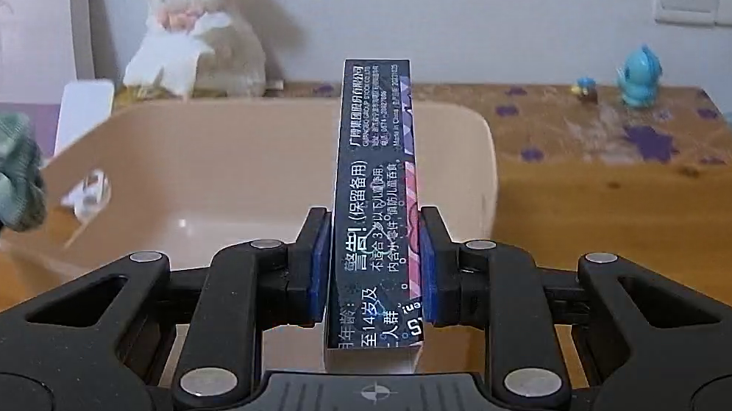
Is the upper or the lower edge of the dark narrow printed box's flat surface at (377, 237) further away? upper
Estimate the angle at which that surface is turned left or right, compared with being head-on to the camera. 1 deg left
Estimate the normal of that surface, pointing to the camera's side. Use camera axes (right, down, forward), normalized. (-0.03, -0.62, -0.78)
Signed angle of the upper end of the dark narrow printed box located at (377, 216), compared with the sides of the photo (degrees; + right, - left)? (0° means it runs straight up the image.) 1
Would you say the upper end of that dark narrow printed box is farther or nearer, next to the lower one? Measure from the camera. farther
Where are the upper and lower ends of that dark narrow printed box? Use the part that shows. (380, 60) and (373, 371)
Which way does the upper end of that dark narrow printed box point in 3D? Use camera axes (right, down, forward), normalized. (0.03, -0.78, 0.62)
